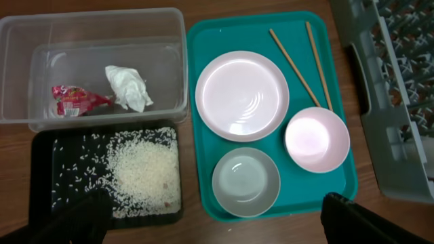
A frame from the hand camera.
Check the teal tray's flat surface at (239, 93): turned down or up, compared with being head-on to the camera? up
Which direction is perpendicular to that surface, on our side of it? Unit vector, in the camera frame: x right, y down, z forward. [0.02, -0.18, -0.98]
